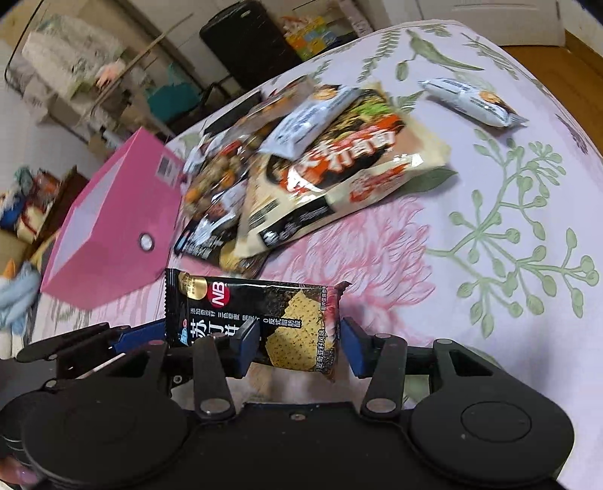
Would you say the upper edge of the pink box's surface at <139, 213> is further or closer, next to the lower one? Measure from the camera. Further.
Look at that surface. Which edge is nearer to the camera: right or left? The left edge.
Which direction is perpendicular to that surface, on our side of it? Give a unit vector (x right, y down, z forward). (0.88, -0.29, -0.38)
